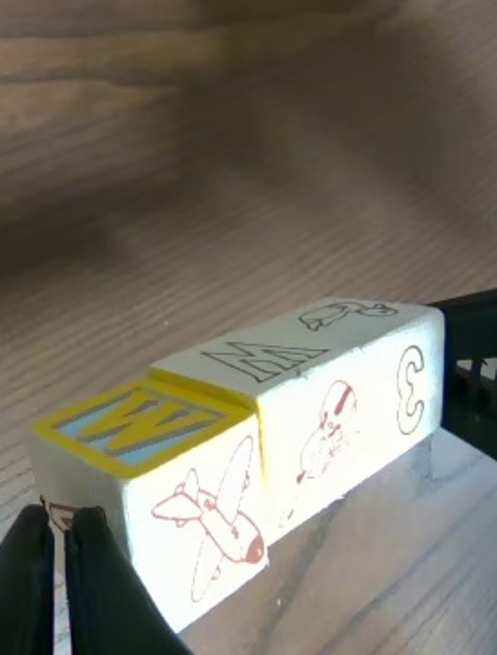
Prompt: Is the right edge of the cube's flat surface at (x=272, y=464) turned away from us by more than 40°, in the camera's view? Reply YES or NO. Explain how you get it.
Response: Normal (right, down, forward): (0.76, 0.11, -0.64)
Result: YES

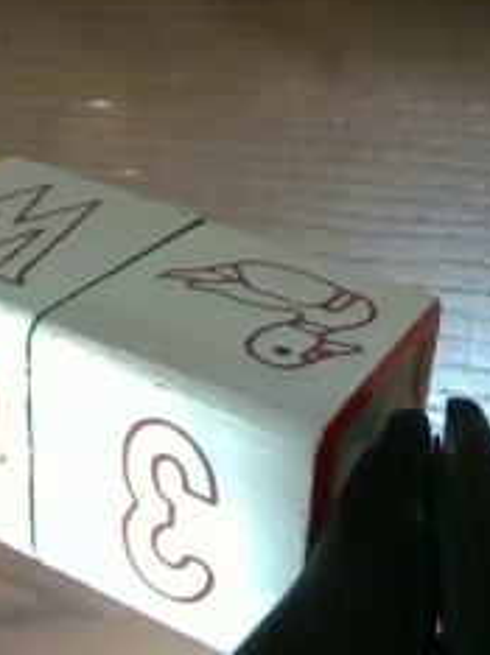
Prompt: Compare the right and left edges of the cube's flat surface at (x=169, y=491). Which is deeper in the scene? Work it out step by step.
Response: Normal (right, down, forward): (-0.48, 0.41, -0.78)
Result: left

